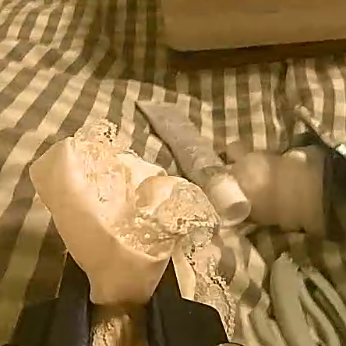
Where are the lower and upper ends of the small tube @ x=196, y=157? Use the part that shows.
x=245, y=219 and x=146, y=95

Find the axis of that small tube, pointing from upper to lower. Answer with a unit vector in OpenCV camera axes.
(0.41, 0.59, -0.70)

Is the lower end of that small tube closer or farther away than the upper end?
Closer

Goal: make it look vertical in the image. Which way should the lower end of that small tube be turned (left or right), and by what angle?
Turn it left by 38°

